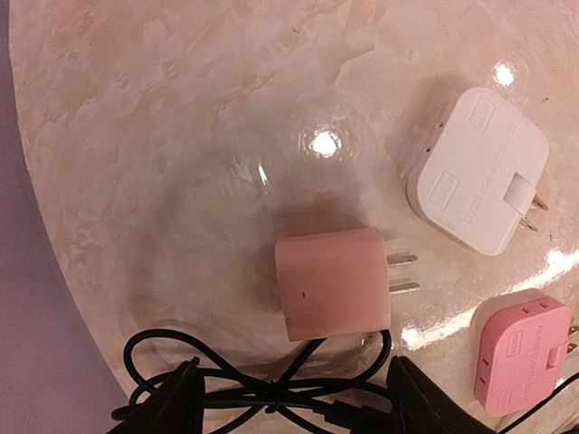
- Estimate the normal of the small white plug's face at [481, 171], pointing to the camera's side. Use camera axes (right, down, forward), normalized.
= x=-0.10, y=0.13, z=-0.99
